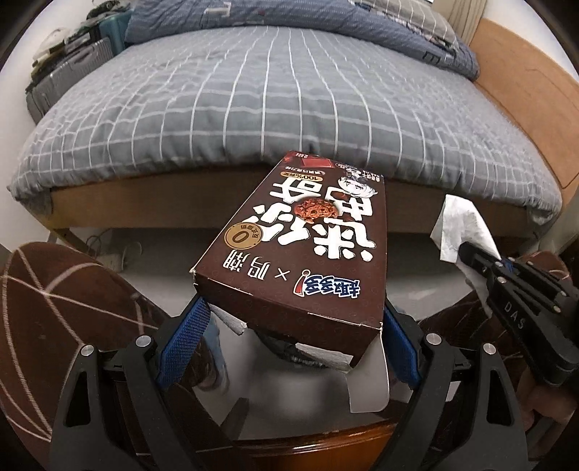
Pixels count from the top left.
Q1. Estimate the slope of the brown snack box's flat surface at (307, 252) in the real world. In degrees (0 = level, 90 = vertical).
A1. 17°

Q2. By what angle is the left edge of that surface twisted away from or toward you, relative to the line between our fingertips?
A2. toward by 3°

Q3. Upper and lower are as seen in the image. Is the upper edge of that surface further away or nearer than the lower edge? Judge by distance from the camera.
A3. further away

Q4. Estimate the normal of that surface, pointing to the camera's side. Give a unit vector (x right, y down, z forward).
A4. x=0.06, y=-0.72, z=-0.70

